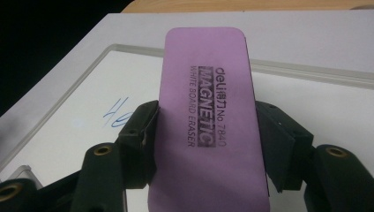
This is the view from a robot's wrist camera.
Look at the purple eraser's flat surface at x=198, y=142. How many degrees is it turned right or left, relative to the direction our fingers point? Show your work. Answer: Normal (right, down, forward): x=-0.13, y=-0.37, z=-0.92
Fingers: x=-0.01, y=-0.29, z=0.96
Result: 10 deg left.
